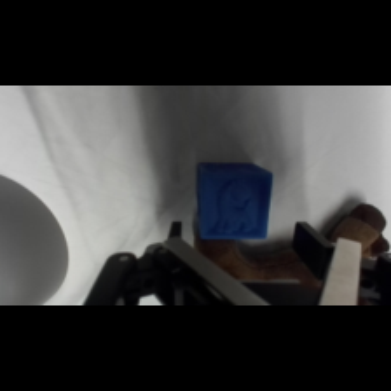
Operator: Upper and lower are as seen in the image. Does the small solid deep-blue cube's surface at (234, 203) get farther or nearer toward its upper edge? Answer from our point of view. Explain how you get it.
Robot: Normal (right, down, forward): (0.00, 0.23, -0.97)
Result: Nearer.
